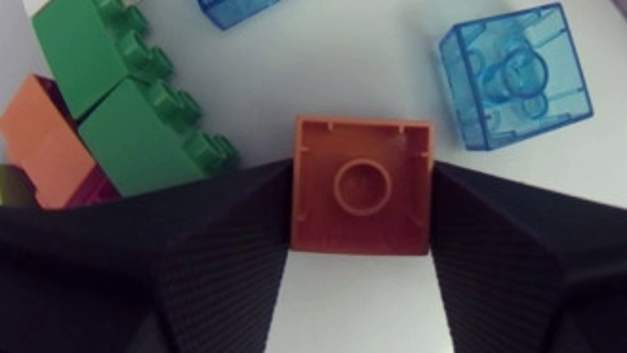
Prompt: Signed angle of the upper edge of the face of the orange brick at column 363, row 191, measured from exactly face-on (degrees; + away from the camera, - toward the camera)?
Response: -5

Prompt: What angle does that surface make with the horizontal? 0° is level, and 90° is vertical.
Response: 1°

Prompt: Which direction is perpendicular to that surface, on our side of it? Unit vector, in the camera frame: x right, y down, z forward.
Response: x=-0.08, y=0.06, z=-0.99

